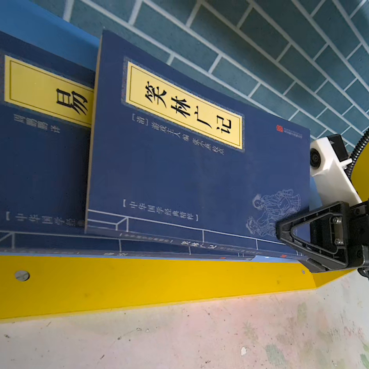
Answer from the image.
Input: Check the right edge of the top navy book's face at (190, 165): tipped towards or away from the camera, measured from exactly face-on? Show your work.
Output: Normal (right, down, forward): (0.32, -0.30, -0.90)
Result: away
